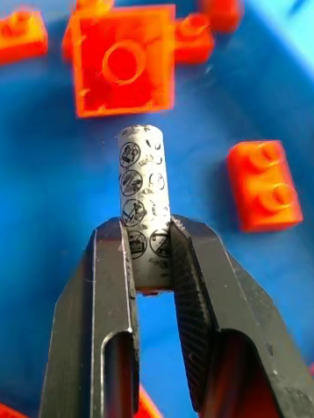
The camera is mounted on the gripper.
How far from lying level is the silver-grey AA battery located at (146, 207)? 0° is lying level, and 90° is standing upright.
3°
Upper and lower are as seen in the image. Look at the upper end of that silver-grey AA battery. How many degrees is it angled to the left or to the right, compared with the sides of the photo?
6° left
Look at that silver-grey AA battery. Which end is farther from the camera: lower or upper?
upper
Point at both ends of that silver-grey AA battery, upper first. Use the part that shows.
(137, 125) and (153, 290)
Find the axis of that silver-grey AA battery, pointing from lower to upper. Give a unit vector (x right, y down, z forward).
(-0.10, -0.92, 0.37)
